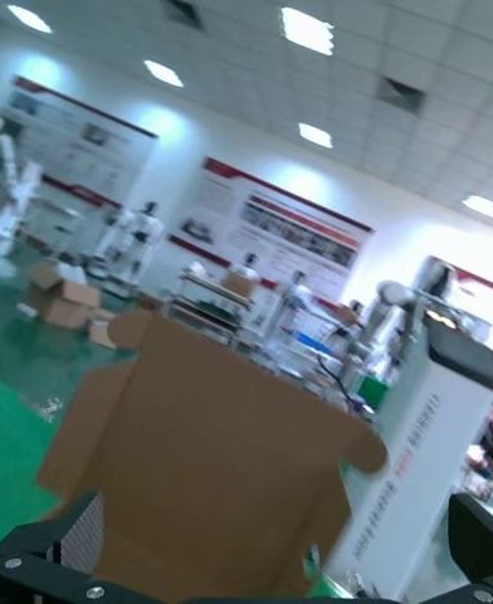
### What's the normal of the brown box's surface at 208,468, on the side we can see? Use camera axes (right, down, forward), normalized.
(-0.13, -0.01, -0.99)

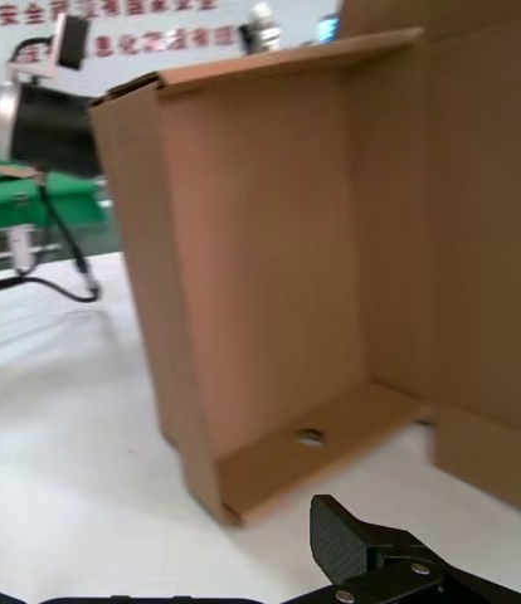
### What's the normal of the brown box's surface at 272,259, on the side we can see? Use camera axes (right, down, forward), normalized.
(0.64, 0.19, -0.74)

